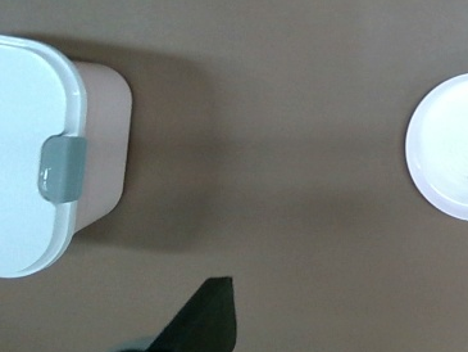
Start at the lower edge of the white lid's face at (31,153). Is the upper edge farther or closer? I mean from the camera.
closer
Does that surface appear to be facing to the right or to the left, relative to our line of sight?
left
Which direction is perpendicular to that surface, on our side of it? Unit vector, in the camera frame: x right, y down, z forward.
[-0.37, 0.19, -0.91]
